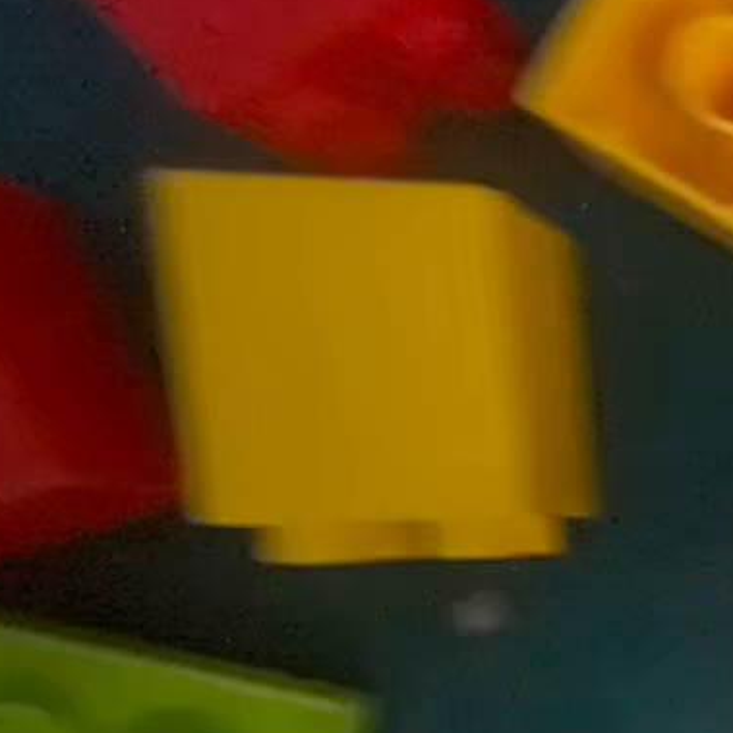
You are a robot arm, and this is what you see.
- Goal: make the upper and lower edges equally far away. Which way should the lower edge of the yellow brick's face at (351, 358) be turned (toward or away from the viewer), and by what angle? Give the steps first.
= Normal (right, down, forward): (-0.36, -0.02, -0.93)
Result: Turn it 1° away from the viewer.
